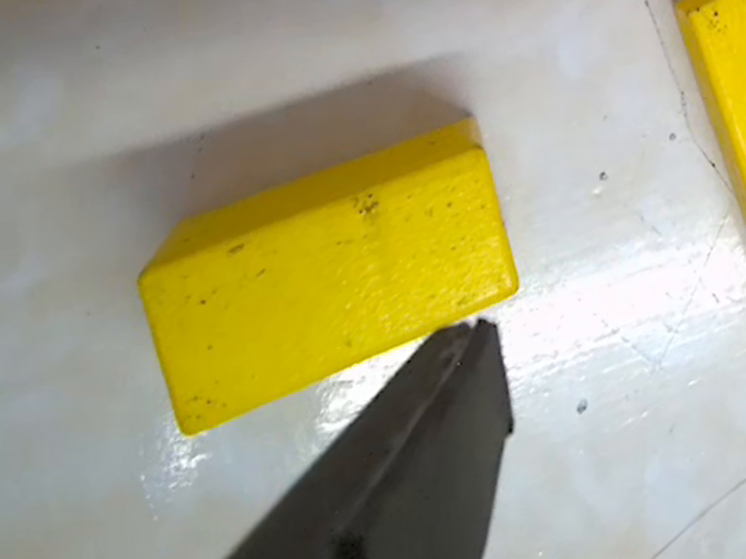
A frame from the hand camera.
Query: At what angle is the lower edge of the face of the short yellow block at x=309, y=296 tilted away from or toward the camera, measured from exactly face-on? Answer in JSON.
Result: {"direction": "away", "degrees": 20}
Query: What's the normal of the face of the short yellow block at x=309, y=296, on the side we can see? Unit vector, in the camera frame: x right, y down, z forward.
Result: x=0.00, y=0.34, z=-0.94
